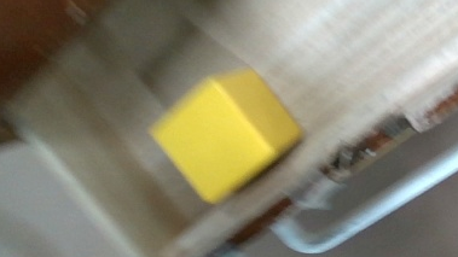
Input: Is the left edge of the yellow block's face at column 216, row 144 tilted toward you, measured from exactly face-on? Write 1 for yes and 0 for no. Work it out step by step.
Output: Normal (right, down, forward): [-0.47, 0.16, -0.87]
Result: 0
